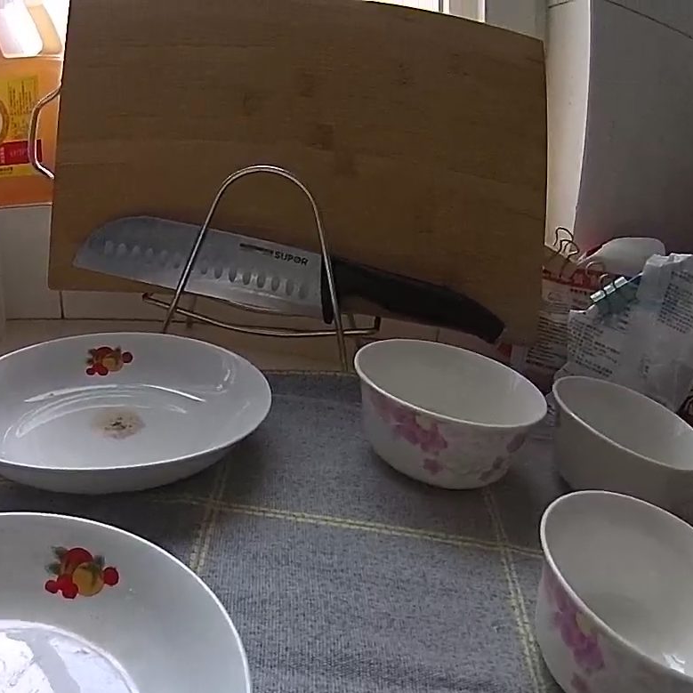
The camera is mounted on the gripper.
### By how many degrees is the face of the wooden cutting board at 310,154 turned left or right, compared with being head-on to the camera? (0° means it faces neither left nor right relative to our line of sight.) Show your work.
Normal (right, down, forward): (0.07, 0.02, -1.00)
Result: Right by 1 degree.

